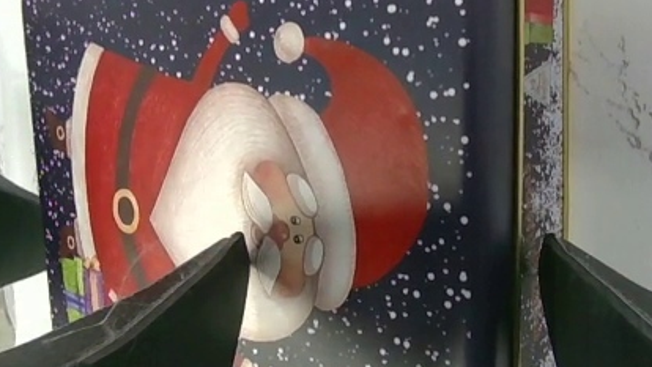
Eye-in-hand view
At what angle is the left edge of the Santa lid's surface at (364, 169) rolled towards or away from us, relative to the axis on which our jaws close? 31° away from us
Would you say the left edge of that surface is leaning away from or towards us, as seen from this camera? away from us
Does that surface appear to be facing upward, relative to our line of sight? no
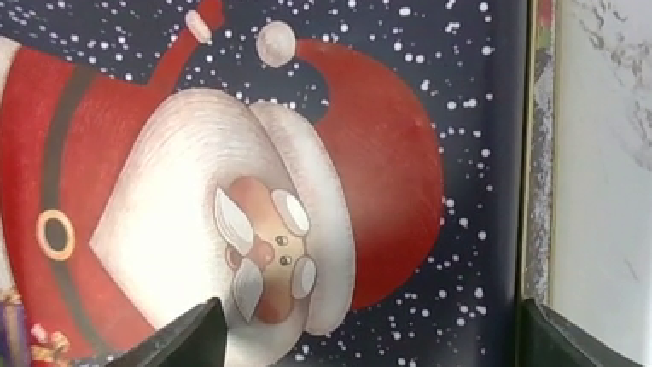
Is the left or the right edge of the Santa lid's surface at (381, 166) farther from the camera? the left edge
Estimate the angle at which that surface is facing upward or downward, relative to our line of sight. 6° downward
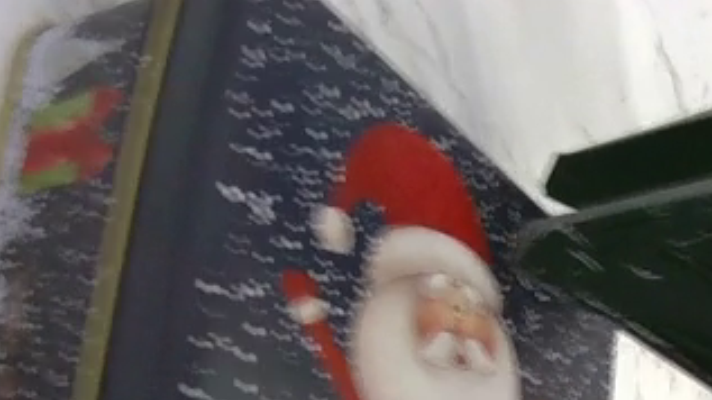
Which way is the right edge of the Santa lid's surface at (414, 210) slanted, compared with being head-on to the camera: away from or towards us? away from us
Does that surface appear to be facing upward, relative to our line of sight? yes
